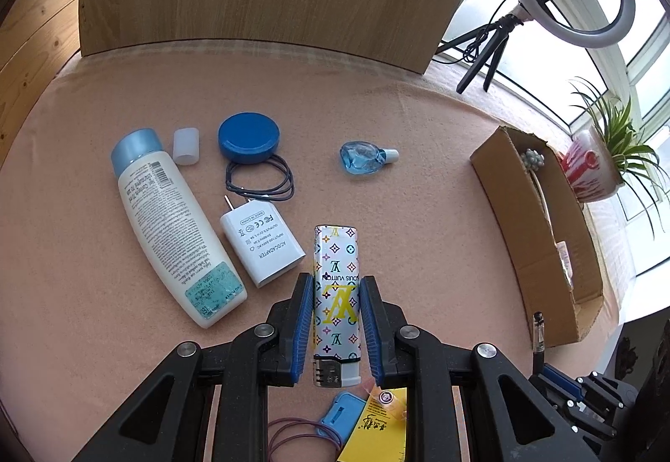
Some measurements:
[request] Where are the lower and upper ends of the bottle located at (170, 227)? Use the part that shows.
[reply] (226, 313) and (128, 134)
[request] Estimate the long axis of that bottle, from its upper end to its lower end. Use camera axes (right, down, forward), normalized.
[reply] [0.62, 0.78, -0.01]
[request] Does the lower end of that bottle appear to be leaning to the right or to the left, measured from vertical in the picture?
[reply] right
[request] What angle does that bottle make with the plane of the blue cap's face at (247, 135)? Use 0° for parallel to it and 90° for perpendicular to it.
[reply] 7°
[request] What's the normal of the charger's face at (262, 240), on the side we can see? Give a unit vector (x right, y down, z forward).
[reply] [0.31, -0.35, -0.88]
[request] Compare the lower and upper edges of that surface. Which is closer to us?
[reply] lower
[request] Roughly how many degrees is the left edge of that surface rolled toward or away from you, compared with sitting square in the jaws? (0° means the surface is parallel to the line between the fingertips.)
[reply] toward by 18°
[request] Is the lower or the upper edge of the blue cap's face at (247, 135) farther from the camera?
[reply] upper
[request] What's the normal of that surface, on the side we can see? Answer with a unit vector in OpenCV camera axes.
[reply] [0.29, -0.39, -0.87]
